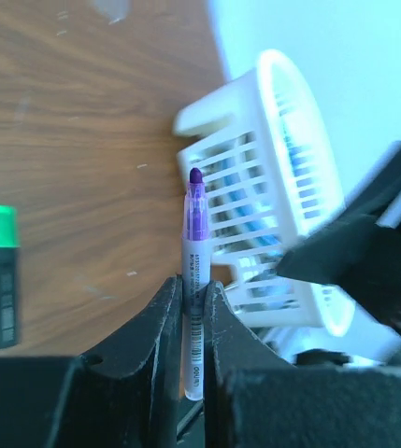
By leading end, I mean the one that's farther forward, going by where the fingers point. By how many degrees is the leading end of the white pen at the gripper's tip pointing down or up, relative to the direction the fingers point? 63° up
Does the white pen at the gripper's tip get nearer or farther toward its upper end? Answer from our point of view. Nearer
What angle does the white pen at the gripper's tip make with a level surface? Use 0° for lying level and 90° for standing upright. 24°
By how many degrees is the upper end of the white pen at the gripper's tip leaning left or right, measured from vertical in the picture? 2° right
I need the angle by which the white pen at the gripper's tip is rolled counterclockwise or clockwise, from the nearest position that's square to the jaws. 3° clockwise
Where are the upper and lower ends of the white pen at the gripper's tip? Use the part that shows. [199, 168] and [190, 399]
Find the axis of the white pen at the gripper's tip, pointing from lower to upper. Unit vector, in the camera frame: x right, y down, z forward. [0.04, -0.93, -0.36]
